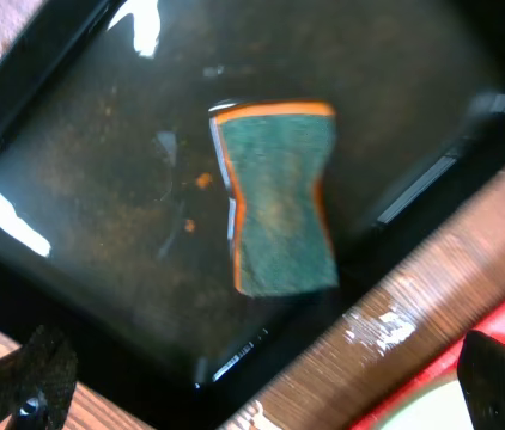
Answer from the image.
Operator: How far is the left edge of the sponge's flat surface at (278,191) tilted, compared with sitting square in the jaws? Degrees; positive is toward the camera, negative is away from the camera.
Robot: 0
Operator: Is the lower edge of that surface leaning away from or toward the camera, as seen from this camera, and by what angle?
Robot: Away by 15 deg
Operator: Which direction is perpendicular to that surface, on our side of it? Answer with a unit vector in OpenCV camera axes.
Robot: [-0.03, 0.32, -0.95]
